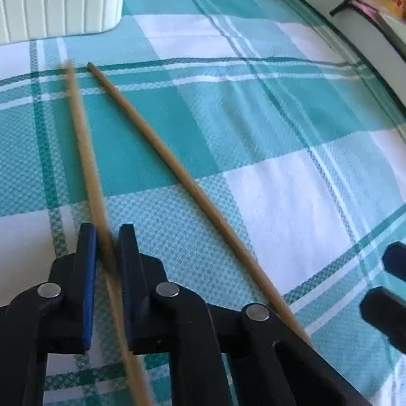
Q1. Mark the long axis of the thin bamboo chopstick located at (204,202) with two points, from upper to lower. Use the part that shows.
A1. (88,63) and (306,347)

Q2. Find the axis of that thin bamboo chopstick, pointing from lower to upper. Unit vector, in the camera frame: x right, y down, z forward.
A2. [-0.61, -0.78, 0.14]

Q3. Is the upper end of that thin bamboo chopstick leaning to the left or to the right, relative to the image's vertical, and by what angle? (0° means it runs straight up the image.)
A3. 38 degrees to the left

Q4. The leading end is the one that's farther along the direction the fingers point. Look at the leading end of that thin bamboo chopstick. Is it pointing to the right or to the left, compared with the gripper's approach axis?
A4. to the left

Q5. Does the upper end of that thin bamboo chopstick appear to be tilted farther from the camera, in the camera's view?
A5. yep

